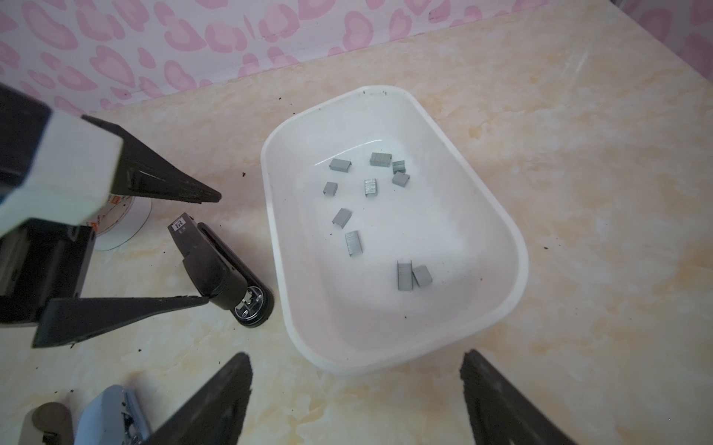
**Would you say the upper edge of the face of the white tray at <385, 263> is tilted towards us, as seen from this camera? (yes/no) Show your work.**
Normal (right, down, forward): [-0.19, -0.51, -0.84]
Result: No

